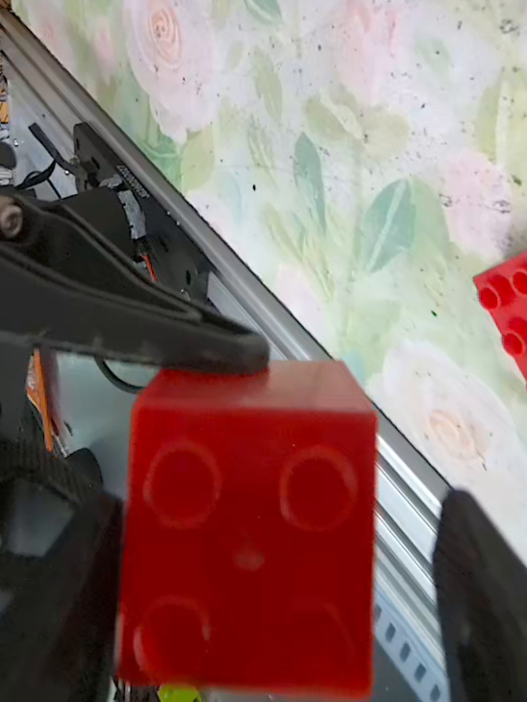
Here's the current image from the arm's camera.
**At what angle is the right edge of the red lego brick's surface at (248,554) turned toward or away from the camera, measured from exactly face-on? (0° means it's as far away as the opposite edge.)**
4 deg toward

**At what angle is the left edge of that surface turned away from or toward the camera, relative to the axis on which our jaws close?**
1 deg away

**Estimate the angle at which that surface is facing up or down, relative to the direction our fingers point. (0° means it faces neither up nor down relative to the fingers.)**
29 deg up

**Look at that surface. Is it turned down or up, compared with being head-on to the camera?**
down

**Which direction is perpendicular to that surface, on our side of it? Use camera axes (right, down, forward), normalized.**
[-0.05, 0.23, -0.97]

